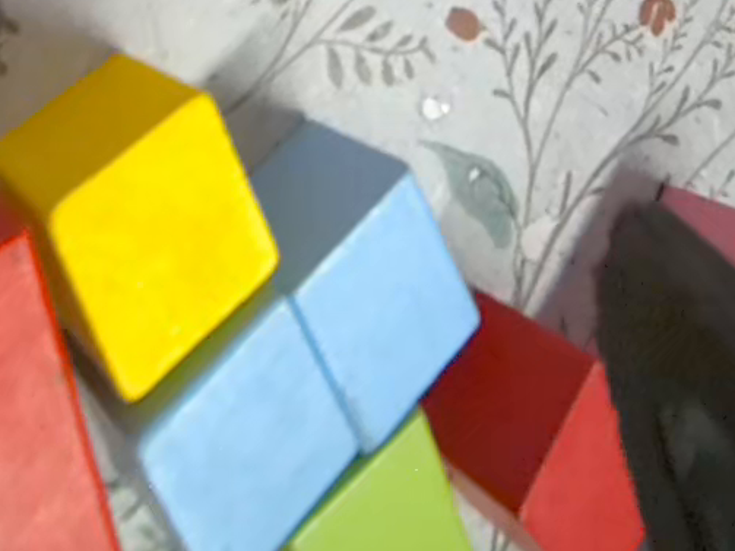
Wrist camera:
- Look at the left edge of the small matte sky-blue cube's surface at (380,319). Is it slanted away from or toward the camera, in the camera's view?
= Toward the camera
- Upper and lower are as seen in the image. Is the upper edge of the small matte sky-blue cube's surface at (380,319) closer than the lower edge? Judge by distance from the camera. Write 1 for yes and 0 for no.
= 1
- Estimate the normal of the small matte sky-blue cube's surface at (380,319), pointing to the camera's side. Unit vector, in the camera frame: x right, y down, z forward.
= (0.63, 0.30, -0.71)
